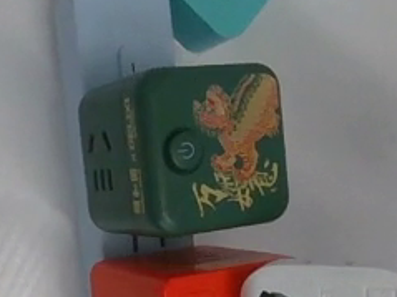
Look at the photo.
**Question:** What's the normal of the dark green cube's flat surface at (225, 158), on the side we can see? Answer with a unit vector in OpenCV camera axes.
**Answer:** [0.41, -0.03, -0.91]

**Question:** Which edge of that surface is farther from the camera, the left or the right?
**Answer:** right

